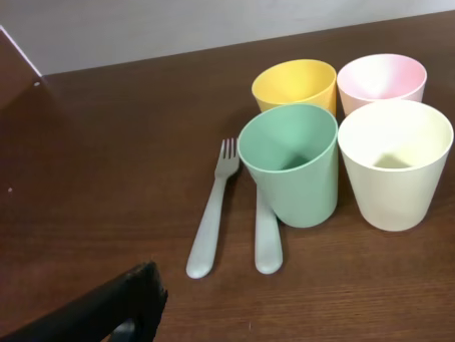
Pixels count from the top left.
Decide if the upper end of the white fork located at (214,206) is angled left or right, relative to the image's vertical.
right

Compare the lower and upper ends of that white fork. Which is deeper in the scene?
the upper end

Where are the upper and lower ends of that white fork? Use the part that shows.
(233,139) and (194,278)

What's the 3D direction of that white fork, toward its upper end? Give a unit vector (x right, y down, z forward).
(0.18, -0.70, 0.69)

